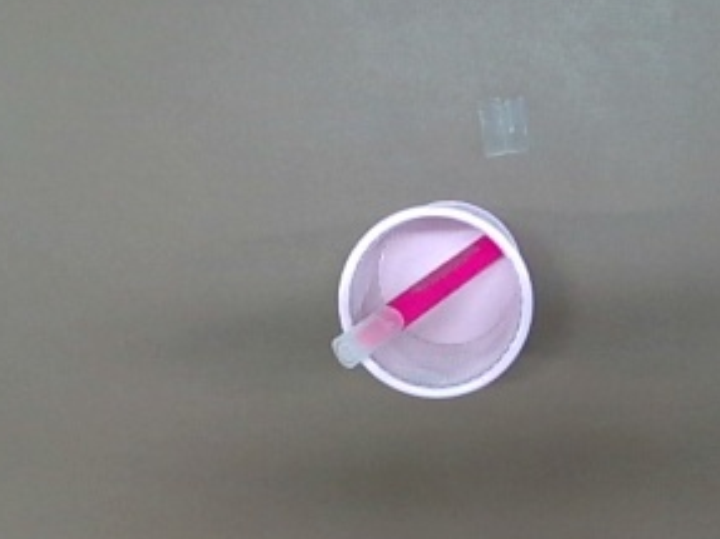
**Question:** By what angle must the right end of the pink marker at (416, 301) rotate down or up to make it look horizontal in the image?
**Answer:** Turn it down by 36°.

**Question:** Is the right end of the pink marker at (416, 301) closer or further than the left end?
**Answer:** Further.

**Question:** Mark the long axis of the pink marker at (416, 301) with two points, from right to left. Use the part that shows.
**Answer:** (496, 243) and (338, 359)

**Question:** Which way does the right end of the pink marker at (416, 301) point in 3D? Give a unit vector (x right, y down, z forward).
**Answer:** [0.65, -0.43, 0.63]

